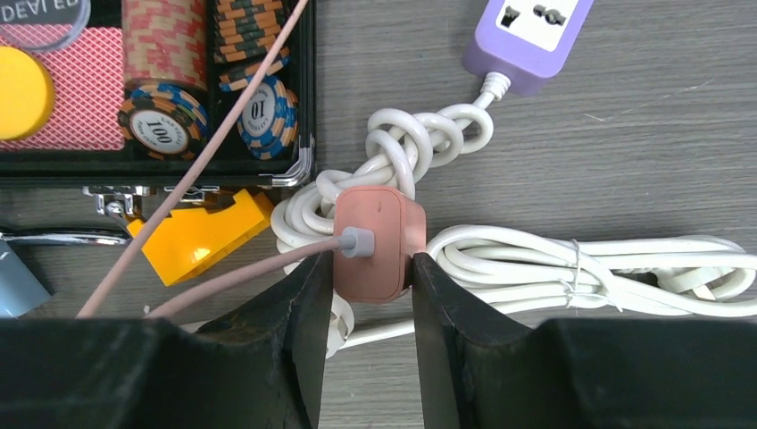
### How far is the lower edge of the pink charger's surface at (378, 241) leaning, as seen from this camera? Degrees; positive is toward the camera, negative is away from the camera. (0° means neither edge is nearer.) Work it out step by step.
Normal (right, down, forward): [-0.23, -0.16, -0.96]
Result: 5

